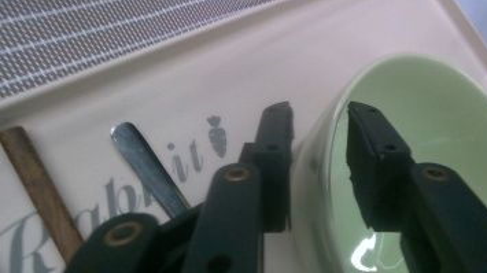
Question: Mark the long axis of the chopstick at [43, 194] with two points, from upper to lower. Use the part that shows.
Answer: [7, 129] and [77, 256]

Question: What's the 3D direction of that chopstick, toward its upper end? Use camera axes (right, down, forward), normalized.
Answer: (-0.48, -0.87, 0.01)

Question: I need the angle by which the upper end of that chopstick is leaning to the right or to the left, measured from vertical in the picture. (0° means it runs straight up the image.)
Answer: 29 degrees to the left

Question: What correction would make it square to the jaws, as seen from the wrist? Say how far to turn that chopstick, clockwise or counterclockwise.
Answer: Turn it 30 degrees clockwise

